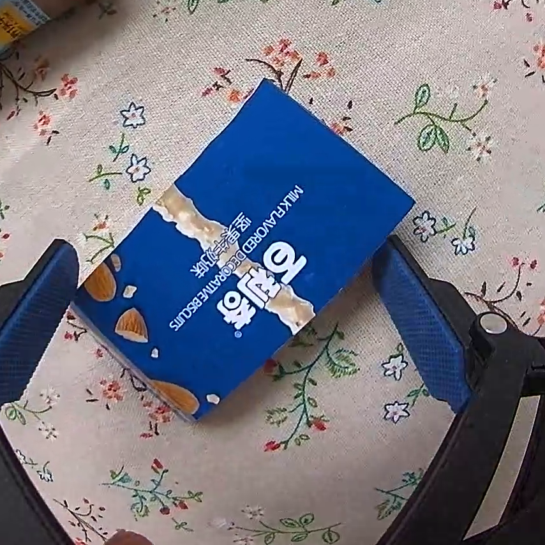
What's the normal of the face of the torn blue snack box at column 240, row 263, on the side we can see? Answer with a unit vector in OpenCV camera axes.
(-0.09, 0.17, -0.98)
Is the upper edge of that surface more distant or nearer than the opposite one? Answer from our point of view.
Nearer.
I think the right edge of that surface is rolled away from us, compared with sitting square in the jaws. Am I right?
Nope.
